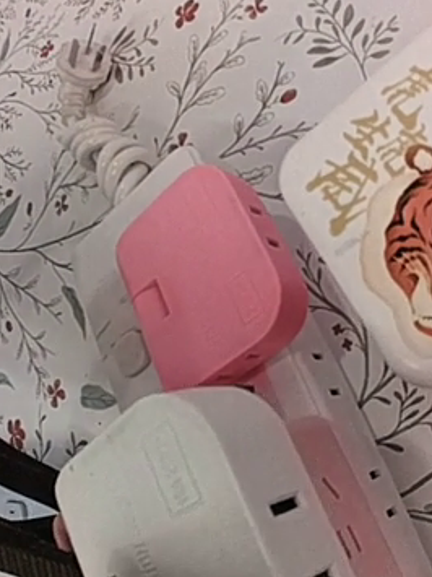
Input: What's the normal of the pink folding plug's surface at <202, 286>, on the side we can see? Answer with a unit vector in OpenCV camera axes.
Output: x=-0.61, y=-0.14, z=-0.78
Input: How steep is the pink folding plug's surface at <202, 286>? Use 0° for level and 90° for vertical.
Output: 1°
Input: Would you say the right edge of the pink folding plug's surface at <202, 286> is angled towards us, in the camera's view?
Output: Yes
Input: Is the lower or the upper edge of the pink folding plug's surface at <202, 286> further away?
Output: Upper
